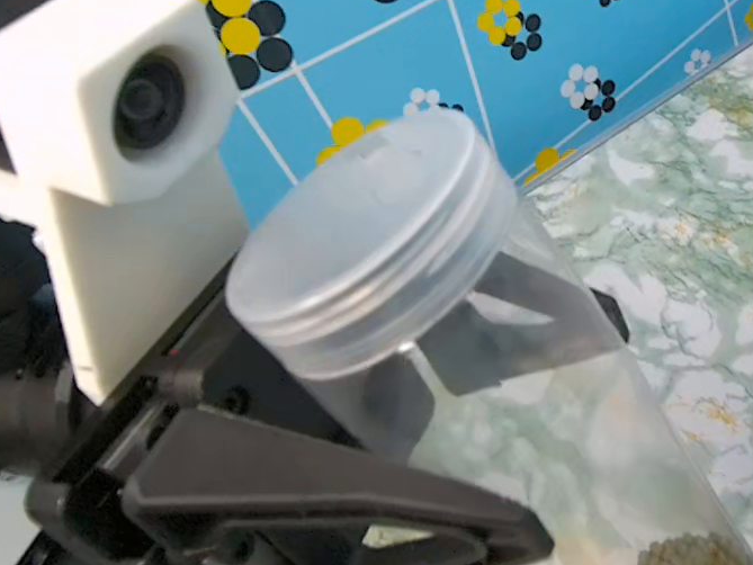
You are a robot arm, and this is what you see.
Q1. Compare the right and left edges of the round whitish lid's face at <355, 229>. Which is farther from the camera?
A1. Left.

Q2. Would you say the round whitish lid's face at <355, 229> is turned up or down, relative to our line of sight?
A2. Up.

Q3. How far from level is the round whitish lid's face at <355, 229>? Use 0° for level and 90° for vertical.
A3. 11°.

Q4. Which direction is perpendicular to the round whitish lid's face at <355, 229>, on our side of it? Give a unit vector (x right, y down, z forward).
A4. (-0.57, -0.69, -0.45)

